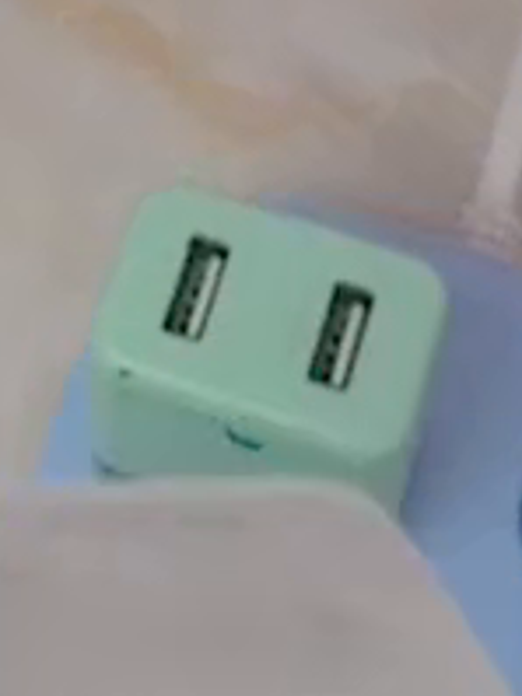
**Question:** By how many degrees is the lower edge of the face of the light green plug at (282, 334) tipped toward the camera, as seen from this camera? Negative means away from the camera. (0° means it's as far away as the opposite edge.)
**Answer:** 21

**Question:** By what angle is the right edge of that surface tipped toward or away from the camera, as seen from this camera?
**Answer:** 4 degrees away

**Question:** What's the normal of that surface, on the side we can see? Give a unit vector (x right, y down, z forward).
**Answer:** (0.05, -0.35, -0.94)

